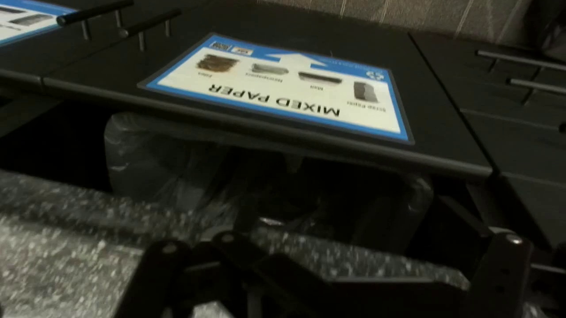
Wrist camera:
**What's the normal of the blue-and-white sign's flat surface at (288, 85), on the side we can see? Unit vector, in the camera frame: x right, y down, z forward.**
x=0.14, y=-0.81, z=-0.57

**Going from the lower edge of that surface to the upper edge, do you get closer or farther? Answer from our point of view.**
farther

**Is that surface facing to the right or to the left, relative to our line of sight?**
right

